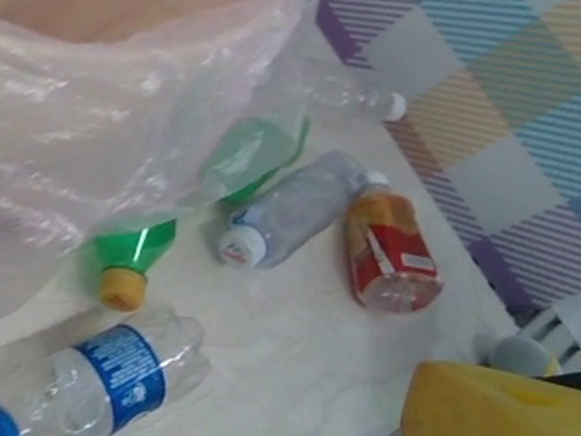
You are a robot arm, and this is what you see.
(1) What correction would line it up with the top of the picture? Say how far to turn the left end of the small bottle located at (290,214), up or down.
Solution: Turn it 38° up.
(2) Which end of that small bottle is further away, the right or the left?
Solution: Right.
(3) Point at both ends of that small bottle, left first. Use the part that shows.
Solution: (225,263) and (357,162)
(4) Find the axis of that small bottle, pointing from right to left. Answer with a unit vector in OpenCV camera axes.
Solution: (-0.52, 0.43, -0.74)
